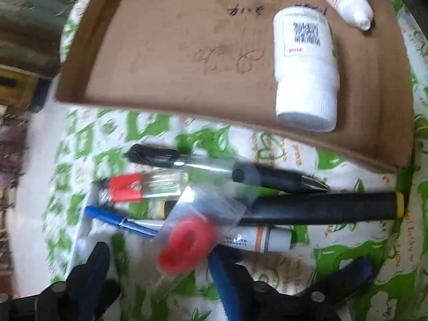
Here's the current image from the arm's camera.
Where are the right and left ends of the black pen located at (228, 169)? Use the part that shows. (328, 192) and (126, 152)
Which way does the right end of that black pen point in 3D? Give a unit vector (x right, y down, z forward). x=0.92, y=0.15, z=-0.36
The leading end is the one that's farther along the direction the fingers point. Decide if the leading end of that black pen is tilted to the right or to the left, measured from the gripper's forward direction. left
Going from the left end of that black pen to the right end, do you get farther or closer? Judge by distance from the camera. closer
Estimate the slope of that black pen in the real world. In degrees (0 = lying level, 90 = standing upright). 5 deg
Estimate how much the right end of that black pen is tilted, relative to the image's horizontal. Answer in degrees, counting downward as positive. 11
